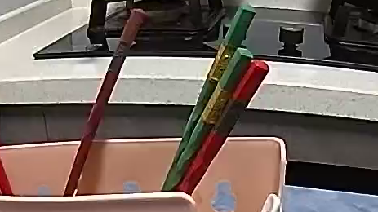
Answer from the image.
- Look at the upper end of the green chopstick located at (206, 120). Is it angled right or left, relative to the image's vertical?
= Right.
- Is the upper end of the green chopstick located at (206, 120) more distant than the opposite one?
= No.
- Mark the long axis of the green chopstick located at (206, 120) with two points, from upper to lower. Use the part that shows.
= (248, 49) and (166, 191)
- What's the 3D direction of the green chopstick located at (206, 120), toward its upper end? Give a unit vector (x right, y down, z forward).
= x=0.41, y=-0.78, z=-0.48
